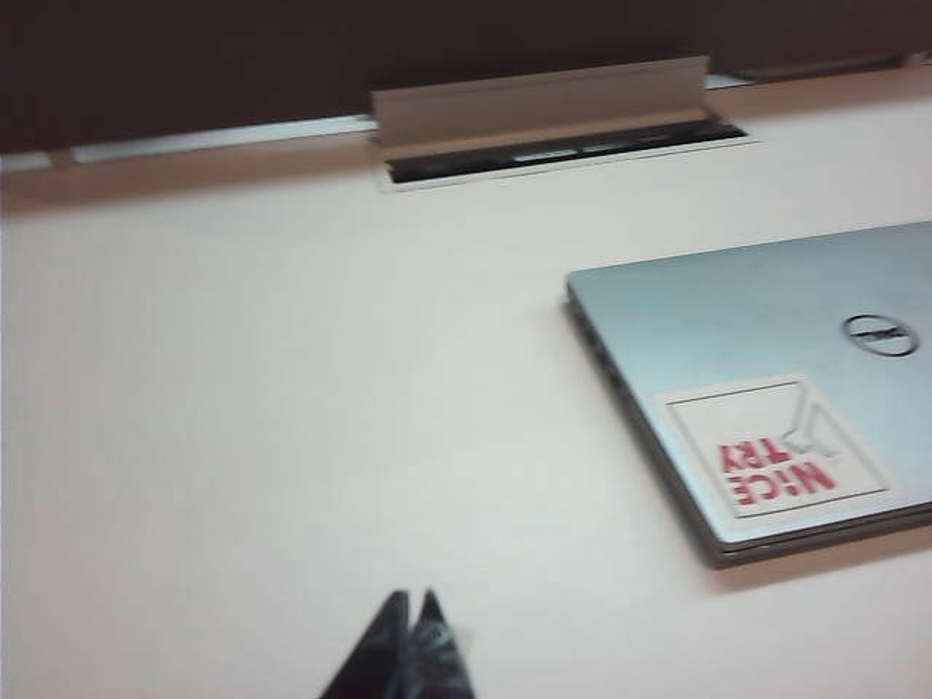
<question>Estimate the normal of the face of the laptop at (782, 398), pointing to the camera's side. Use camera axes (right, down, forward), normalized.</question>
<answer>x=-0.03, y=-0.77, z=-0.64</answer>
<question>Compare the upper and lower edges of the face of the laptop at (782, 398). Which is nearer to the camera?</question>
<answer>the lower edge</answer>
